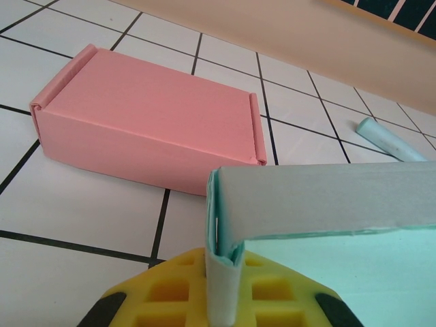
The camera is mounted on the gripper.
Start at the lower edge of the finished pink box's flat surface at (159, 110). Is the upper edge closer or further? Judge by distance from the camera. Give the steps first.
Normal (right, down, forward): [0.30, -0.68, -0.67]
Result: Further

